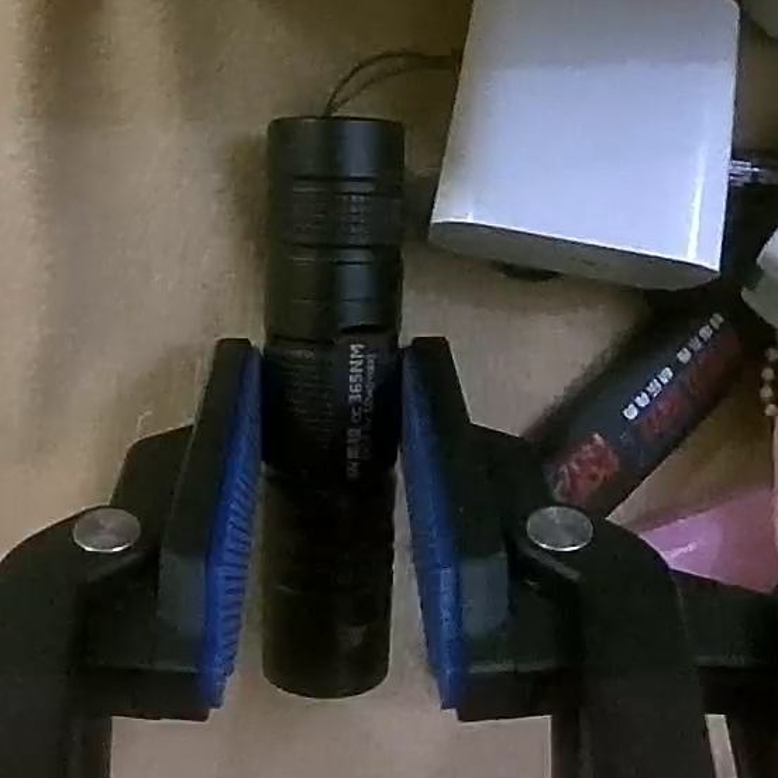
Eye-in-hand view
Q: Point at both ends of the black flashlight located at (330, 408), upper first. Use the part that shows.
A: (334, 117) and (325, 696)
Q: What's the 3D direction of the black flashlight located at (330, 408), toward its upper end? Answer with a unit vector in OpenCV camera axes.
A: x=0.02, y=-0.97, z=-0.23
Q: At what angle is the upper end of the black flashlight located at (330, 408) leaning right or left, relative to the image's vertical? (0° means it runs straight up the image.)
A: 1 degree right
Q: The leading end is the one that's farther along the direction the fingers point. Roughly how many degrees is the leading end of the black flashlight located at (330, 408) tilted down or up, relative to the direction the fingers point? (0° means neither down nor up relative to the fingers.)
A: 71 degrees up
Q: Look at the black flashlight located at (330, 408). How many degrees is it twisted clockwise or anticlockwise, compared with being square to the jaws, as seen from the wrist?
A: 1 degree clockwise
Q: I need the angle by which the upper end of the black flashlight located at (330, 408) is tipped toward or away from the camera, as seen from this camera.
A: 16 degrees toward
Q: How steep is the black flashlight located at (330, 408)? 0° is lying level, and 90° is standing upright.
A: 0 degrees
